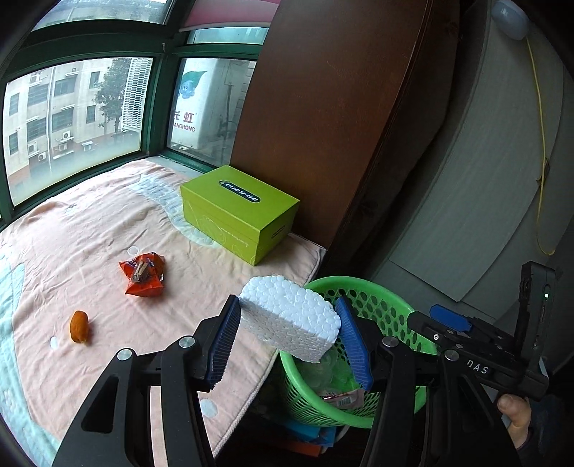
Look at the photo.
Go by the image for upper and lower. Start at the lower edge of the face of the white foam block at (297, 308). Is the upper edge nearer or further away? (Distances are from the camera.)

Further away.

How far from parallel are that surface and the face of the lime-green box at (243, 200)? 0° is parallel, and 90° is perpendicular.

8°.

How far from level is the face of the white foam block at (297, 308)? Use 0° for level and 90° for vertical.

13°.

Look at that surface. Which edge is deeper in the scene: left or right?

Right.

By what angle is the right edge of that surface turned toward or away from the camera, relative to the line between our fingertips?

5° away.

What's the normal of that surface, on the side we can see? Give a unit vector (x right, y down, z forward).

[0.11, -0.69, -0.72]

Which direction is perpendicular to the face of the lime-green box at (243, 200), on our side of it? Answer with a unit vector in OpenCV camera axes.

[0.21, -0.74, -0.64]

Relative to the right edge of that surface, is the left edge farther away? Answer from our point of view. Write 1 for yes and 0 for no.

0

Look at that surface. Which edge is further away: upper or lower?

Upper.

